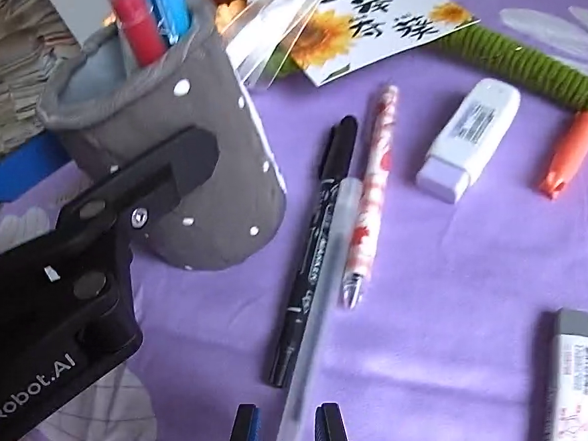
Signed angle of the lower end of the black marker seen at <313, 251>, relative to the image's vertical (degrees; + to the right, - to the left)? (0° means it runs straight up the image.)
-14
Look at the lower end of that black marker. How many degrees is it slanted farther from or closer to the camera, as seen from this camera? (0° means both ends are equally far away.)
closer to the camera by 31 deg
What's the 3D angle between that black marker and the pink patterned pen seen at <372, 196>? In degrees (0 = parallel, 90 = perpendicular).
1 deg
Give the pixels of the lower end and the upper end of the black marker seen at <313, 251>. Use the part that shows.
<277, 387> and <347, 115>
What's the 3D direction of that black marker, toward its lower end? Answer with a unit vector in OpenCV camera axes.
[-0.24, 0.83, -0.51]
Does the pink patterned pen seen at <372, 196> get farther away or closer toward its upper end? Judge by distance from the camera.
farther away
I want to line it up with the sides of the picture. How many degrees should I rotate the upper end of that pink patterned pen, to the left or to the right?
turn it to the left by 10 deg
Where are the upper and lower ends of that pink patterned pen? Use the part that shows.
<391, 84> and <350, 308>
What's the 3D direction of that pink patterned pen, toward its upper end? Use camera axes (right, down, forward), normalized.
[0.24, -0.82, 0.53]
